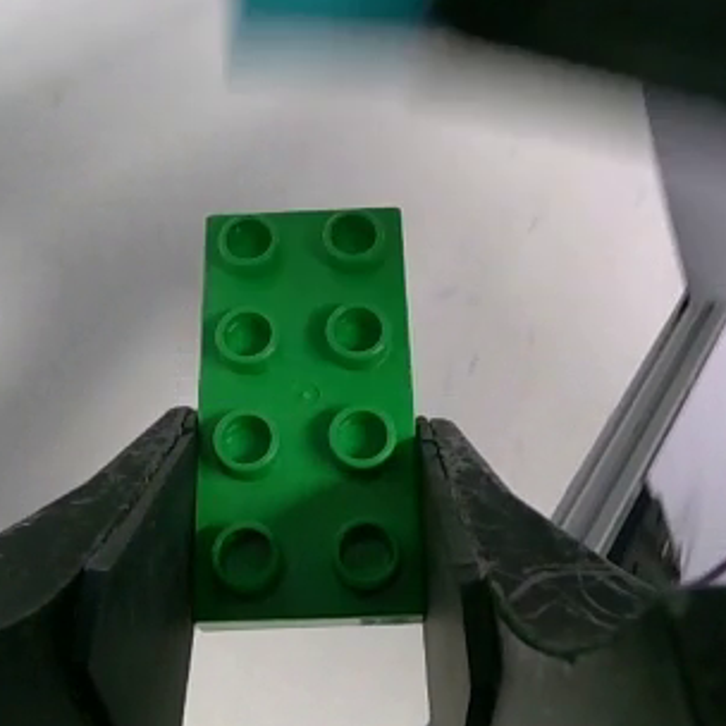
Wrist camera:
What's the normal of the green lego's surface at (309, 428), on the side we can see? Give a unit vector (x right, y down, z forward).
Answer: x=0.03, y=-0.37, z=-0.93
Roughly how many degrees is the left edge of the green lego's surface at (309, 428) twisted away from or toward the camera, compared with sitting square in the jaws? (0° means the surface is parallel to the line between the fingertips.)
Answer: 2 degrees toward
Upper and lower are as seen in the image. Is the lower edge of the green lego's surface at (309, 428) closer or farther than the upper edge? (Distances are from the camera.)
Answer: Closer
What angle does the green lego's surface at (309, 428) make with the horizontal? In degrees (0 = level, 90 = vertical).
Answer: 53 degrees
